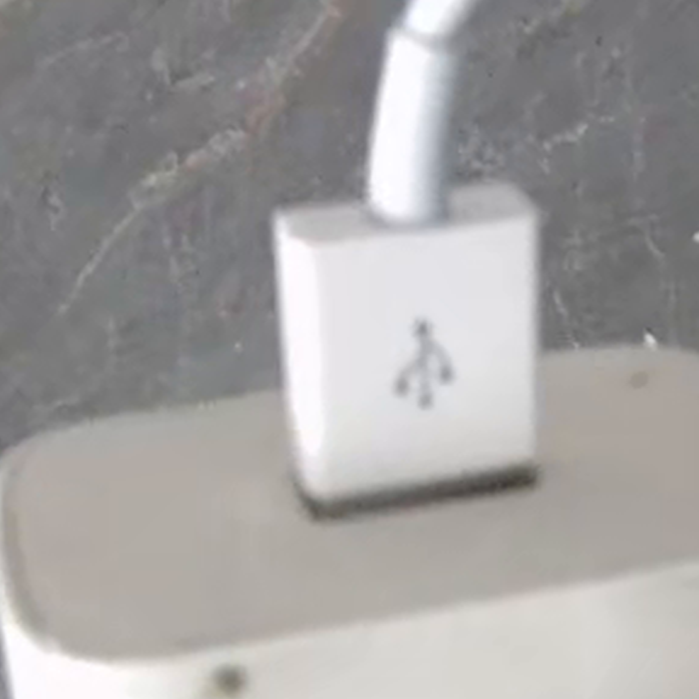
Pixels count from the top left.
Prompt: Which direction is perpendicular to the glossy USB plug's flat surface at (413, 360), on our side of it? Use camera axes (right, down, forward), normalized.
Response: x=0.20, y=0.14, z=-0.97

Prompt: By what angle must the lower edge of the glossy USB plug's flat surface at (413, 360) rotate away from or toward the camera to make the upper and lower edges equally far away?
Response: turn it 9° toward the camera

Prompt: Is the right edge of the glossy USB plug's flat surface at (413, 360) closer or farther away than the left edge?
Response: farther away

